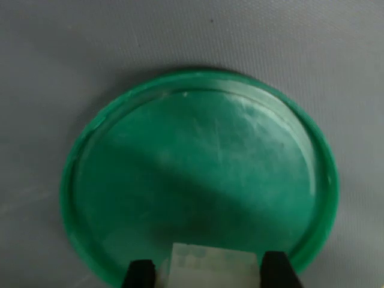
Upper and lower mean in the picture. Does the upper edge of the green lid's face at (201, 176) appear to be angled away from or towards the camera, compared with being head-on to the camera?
Towards the camera
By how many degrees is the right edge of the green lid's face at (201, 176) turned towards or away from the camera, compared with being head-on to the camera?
3° away from the camera
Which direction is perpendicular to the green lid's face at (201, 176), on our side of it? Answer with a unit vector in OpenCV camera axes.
(0.02, 0.37, -0.93)
